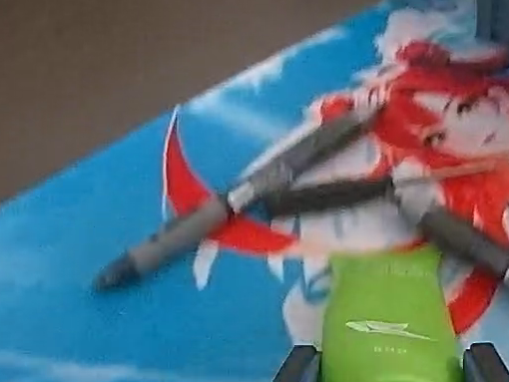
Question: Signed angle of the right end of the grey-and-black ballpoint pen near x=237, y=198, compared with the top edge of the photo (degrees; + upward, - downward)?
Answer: 33

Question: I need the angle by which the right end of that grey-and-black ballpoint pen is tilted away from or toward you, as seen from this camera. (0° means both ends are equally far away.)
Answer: Away by 25°

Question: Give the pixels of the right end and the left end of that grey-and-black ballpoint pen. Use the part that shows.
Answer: x=378, y=107 and x=97, y=291

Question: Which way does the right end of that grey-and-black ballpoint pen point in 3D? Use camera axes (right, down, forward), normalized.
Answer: (0.76, -0.50, 0.42)

